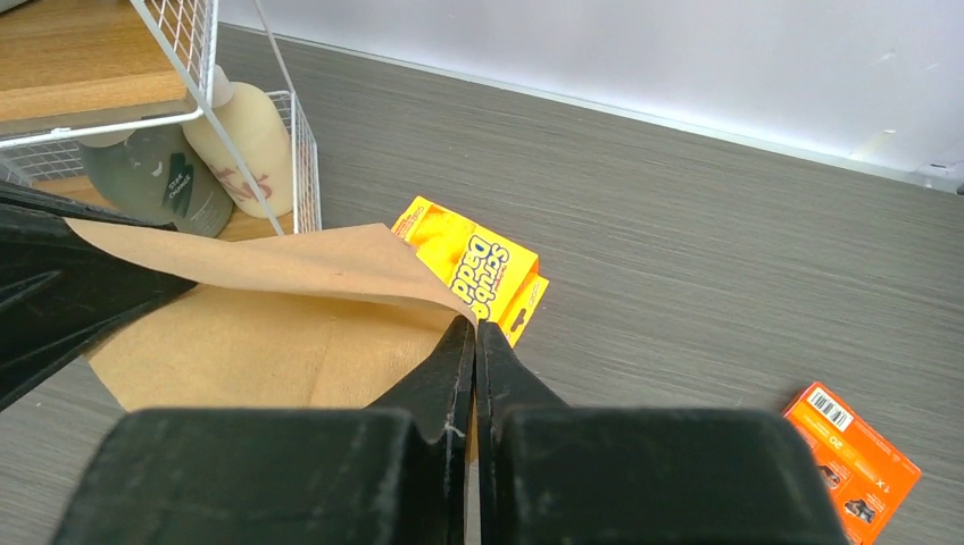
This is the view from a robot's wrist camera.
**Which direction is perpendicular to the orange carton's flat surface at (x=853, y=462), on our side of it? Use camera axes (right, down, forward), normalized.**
(0.00, -0.43, -0.90)

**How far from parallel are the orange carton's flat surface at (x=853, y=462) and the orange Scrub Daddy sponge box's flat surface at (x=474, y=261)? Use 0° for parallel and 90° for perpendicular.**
1°

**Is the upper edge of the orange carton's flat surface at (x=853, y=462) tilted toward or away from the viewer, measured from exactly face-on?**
away

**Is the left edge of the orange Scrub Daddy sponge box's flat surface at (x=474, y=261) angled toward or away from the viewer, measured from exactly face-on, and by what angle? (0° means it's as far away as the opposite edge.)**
away by 2°

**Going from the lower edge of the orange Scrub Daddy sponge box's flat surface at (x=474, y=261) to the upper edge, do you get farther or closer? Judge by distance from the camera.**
farther

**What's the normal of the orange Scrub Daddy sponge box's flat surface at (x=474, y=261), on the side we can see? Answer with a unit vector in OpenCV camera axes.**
(-0.02, -0.42, -0.91)

